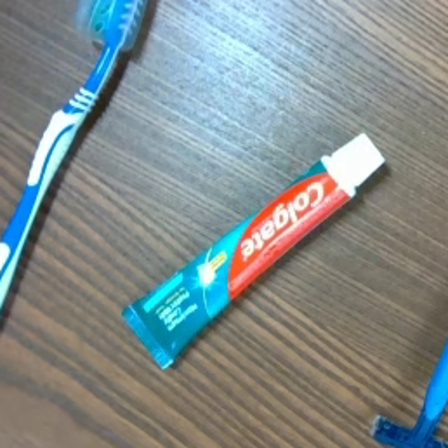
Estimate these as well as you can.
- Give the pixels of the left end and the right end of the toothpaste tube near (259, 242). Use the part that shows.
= (138, 344) and (374, 146)
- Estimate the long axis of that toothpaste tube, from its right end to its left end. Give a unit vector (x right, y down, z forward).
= (-0.71, 0.63, 0.31)
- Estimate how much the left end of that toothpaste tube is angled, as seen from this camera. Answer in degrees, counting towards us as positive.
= -18
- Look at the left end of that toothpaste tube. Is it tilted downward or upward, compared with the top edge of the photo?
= down
